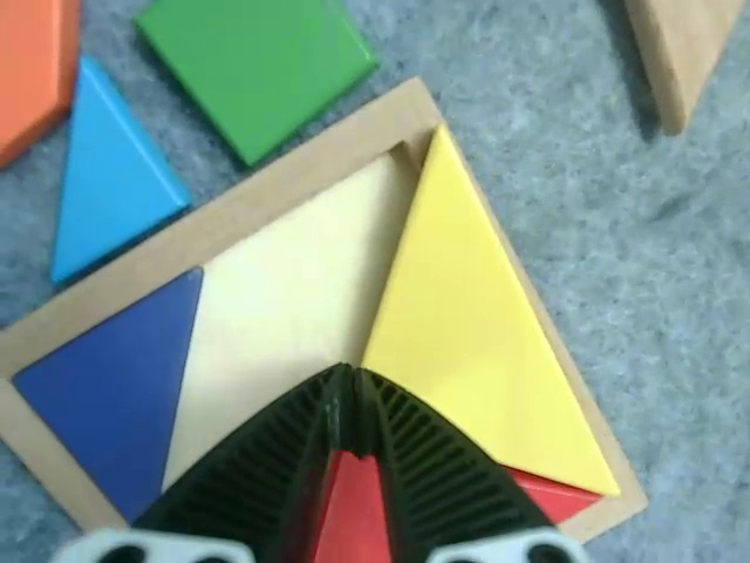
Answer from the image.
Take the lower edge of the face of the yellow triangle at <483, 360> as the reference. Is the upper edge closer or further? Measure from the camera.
Closer
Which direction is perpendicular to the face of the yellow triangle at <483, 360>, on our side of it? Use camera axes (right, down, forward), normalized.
[-0.05, 0.20, -0.98]
